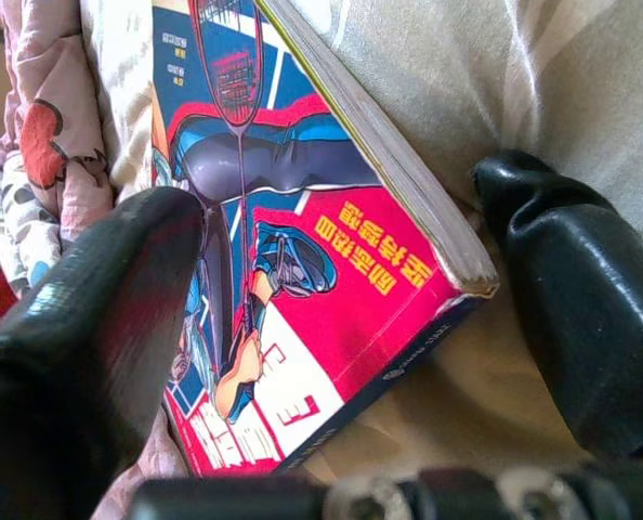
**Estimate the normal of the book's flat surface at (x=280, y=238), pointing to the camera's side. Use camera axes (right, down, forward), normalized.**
x=-0.82, y=0.14, z=-0.55

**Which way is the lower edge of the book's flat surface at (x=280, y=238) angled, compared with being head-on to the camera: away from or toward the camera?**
Away from the camera

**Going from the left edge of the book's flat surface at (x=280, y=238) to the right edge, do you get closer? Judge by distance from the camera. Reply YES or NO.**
YES

